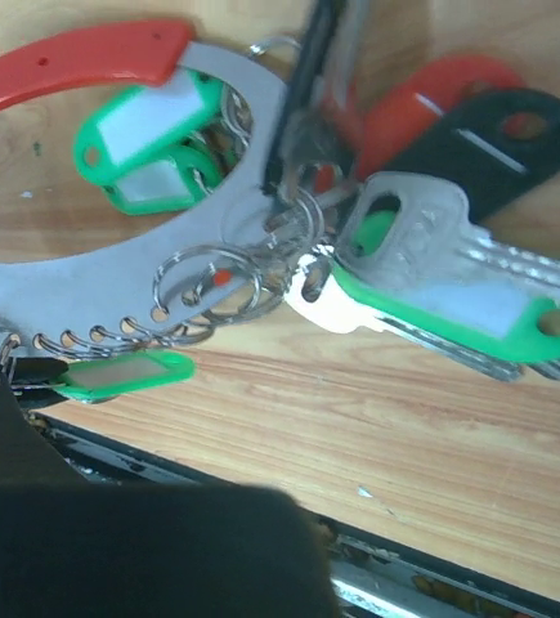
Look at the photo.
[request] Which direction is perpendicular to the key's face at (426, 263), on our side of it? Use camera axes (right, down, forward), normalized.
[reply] (-0.05, 0.24, -0.97)
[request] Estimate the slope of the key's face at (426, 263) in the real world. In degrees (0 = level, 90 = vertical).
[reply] 31 deg
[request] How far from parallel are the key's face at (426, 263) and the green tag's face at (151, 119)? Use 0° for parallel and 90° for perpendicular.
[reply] 13 deg
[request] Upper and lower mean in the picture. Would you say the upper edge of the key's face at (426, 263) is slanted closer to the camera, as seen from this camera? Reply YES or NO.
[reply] YES
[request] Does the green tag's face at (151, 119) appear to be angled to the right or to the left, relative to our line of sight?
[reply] To the left
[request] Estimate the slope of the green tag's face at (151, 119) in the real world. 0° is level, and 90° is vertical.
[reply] 25 deg
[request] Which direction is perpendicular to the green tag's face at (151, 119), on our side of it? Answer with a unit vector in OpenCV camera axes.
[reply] (-0.26, 0.19, -0.94)
